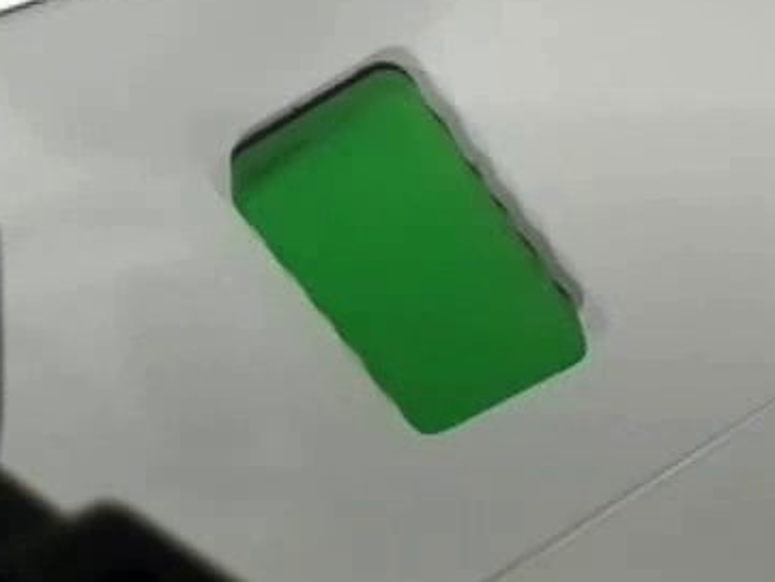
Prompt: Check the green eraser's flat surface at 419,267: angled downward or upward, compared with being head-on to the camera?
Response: down

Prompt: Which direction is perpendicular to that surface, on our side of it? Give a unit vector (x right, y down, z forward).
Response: [0.15, 0.53, -0.84]

